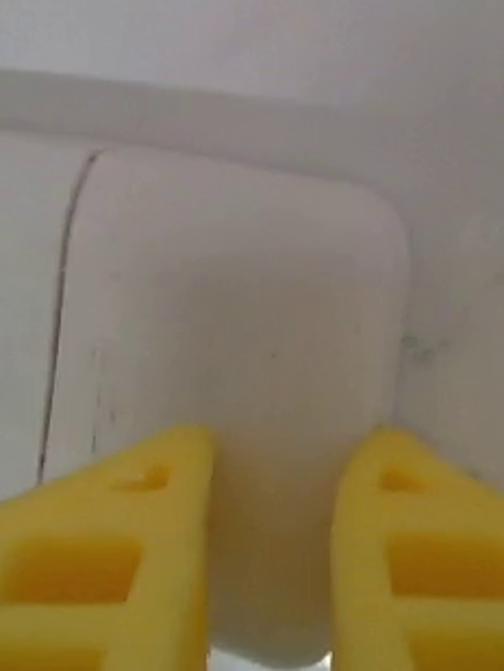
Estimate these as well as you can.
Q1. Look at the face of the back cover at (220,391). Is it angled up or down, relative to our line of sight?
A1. down

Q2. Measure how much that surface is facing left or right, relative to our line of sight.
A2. left by 16 degrees

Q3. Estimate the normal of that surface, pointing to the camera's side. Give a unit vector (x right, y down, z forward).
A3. x=-0.23, y=0.19, z=-0.95

